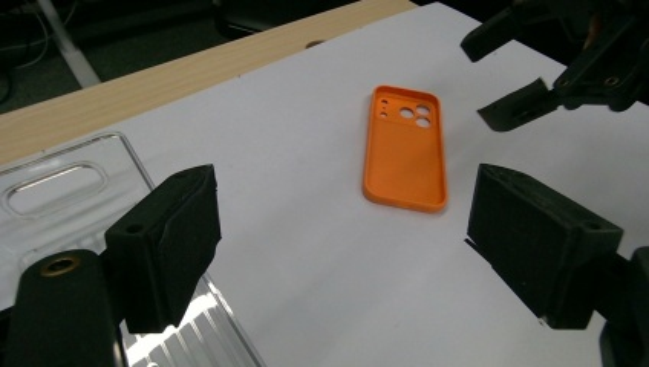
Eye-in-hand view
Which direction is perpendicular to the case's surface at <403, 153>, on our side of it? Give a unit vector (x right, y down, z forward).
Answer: (0.12, -0.59, -0.80)
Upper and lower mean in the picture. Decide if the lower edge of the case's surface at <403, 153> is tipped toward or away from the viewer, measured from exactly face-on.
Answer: Toward
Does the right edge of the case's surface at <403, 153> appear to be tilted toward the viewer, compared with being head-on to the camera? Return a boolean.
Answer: False
